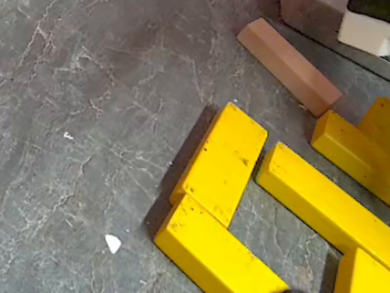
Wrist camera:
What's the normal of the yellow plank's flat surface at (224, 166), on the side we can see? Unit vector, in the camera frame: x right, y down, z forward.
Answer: x=0.55, y=-0.55, z=-0.62
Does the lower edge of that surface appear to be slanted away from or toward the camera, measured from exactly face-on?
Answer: toward
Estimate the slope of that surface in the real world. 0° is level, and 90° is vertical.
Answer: 1°
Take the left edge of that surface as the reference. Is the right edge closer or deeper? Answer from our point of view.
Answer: deeper
